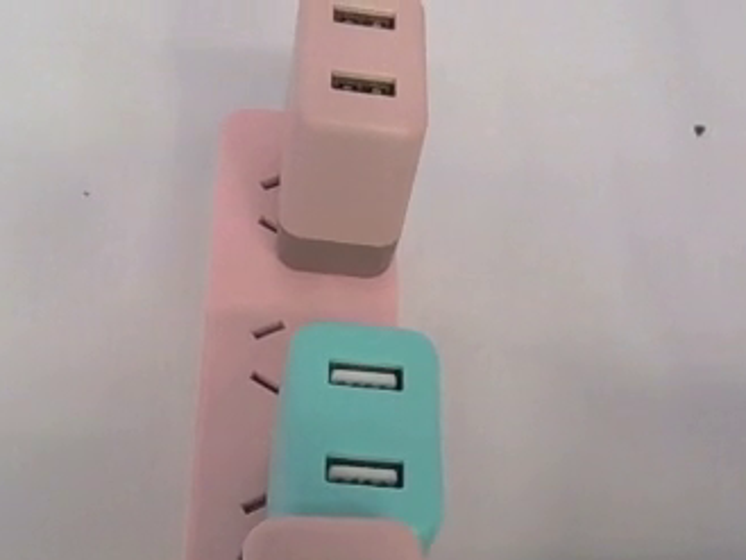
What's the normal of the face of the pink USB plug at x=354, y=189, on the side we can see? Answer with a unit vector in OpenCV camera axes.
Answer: (0.00, 0.68, -0.73)
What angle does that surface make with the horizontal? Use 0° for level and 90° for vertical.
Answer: 80 deg.
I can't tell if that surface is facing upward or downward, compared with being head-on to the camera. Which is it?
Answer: Down.
